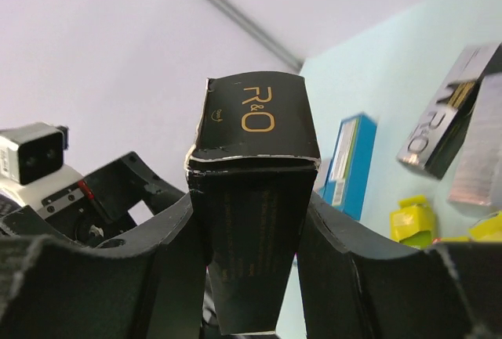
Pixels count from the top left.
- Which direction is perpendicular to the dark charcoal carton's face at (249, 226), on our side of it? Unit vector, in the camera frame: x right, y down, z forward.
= x=0.05, y=0.64, z=-0.76
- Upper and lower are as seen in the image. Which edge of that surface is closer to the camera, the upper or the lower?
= upper
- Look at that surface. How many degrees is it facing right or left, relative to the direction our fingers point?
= 4 deg right
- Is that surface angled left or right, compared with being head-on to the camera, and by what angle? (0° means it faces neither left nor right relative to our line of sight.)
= 5 deg right
